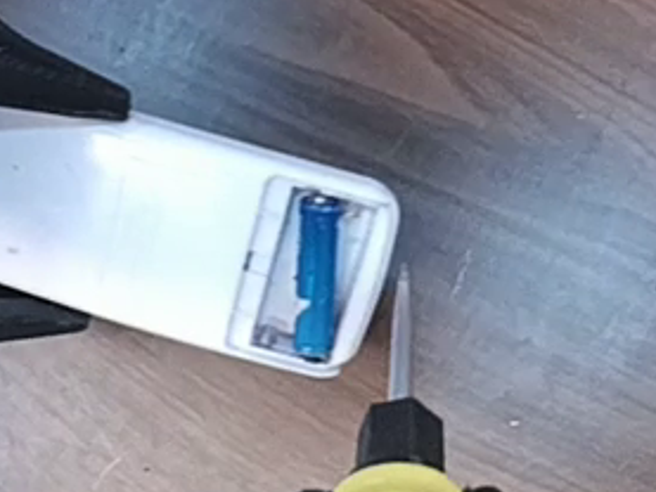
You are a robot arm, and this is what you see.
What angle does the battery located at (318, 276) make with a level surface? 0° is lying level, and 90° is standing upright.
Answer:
24 deg
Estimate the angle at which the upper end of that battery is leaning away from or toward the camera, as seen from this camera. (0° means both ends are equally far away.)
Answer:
22 deg toward
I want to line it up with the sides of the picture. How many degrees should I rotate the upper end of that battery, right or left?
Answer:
turn it 2 deg left
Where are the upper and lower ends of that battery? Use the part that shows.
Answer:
(321, 193) and (315, 360)
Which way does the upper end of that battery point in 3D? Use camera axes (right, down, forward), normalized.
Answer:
(0.04, -0.94, -0.33)
